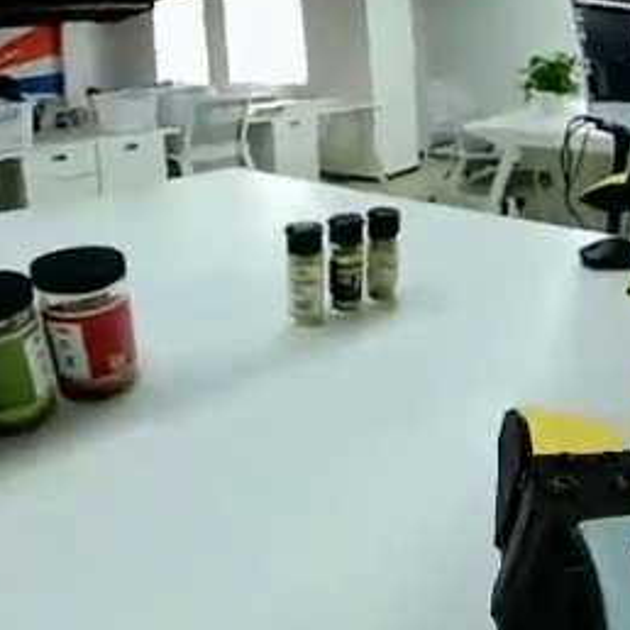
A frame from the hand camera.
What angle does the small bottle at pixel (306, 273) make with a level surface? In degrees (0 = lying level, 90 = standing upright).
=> 87 degrees.
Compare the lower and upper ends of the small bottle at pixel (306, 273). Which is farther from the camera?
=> The lower end.
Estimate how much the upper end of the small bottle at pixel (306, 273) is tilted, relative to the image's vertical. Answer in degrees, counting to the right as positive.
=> -3
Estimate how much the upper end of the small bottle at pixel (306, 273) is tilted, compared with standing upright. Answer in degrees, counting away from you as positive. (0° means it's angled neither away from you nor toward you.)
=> 2
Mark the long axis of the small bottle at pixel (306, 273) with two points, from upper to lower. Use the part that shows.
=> (303, 222) and (308, 324)
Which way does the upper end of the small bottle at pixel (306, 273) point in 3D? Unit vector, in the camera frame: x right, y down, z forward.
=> [-0.05, -0.91, -0.42]
